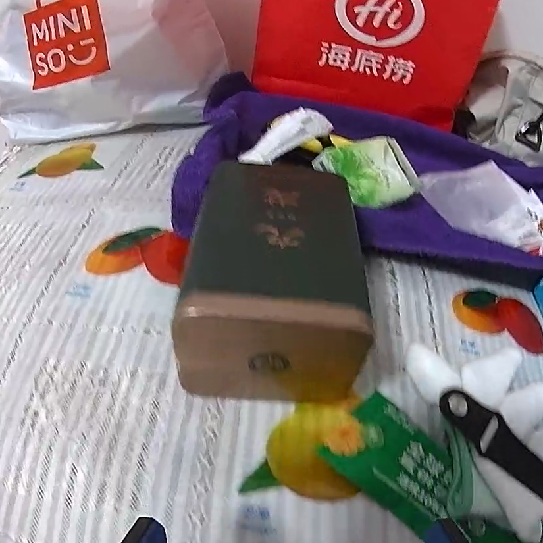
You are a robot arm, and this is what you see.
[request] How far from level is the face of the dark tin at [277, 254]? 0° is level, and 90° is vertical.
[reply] 1°
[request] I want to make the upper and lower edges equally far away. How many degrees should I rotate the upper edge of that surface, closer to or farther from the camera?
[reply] turn it 48° closer to the camera
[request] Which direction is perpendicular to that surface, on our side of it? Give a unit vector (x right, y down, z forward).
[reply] [0.09, -0.72, -0.69]
